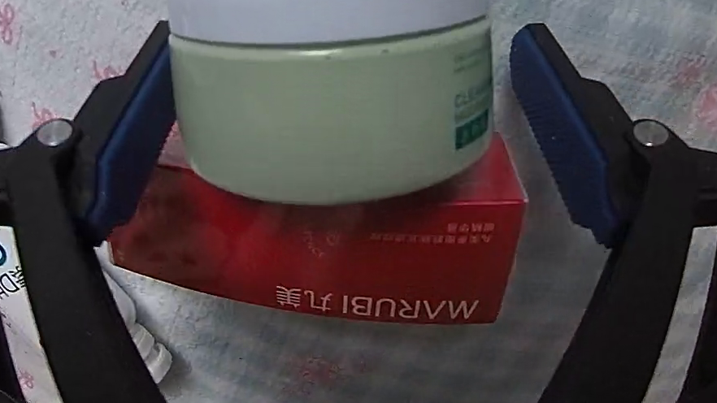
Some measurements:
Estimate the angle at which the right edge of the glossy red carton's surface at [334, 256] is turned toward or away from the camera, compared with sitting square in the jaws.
Toward the camera by 7°

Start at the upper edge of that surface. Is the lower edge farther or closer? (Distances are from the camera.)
Farther

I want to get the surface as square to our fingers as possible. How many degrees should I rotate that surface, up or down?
Turn it down by 17°

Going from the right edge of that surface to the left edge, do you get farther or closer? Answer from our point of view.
Farther

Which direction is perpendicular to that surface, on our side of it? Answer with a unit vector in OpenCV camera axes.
x=-0.10, y=0.53, z=-0.84

